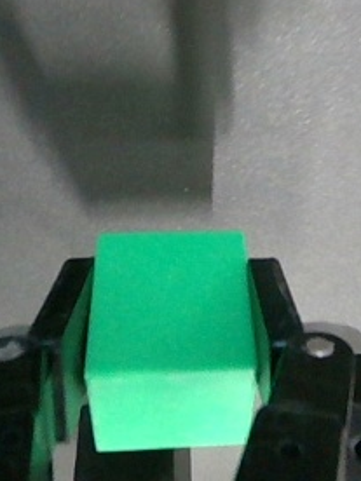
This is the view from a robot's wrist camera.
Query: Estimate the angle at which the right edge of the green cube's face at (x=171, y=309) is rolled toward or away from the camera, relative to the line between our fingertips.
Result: 4 degrees away
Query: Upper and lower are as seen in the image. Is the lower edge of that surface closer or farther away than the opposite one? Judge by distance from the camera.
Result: closer
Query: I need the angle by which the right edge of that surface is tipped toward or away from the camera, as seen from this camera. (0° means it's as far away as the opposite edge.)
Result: 0 degrees
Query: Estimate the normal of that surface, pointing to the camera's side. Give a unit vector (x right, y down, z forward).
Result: [0.01, -0.60, -0.80]
